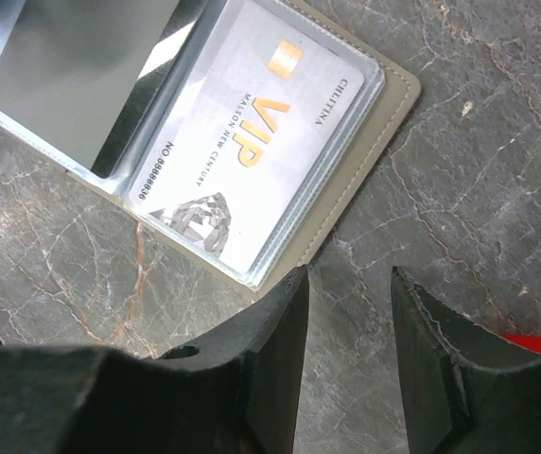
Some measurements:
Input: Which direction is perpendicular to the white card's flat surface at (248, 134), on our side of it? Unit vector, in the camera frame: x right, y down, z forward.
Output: [-0.29, 0.14, -0.95]
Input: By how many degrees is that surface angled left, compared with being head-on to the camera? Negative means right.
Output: 20
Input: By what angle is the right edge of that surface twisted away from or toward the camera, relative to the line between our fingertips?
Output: 5 deg toward
